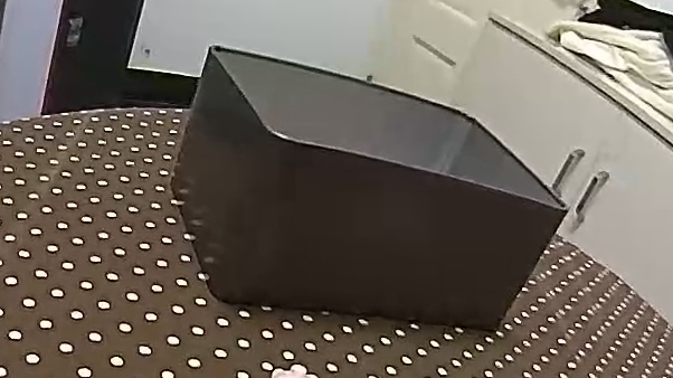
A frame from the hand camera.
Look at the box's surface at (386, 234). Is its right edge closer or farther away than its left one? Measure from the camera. Farther away
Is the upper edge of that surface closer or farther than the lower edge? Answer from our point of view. Closer
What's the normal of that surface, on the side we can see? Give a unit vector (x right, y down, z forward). [0.36, 0.51, -0.79]
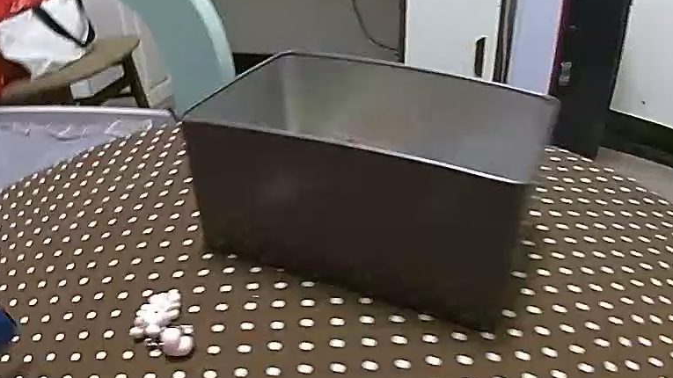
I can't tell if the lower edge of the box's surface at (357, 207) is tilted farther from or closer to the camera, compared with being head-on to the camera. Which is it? Farther from the camera
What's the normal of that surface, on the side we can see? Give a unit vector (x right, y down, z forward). [-0.43, 0.48, -0.77]
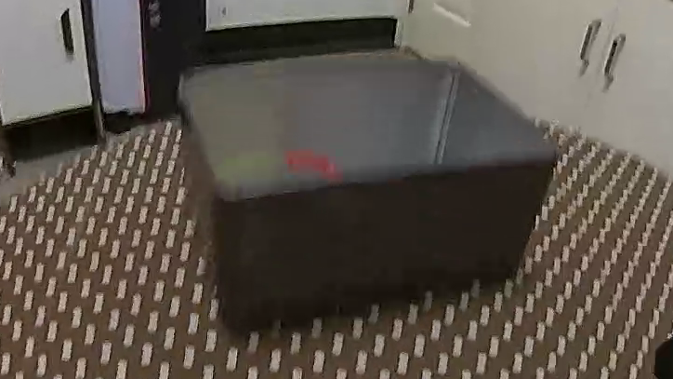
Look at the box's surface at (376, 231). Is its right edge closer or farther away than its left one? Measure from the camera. Farther away
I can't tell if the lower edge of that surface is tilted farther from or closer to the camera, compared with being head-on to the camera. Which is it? Farther from the camera
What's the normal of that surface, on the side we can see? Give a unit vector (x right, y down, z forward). [0.36, 0.55, -0.75]
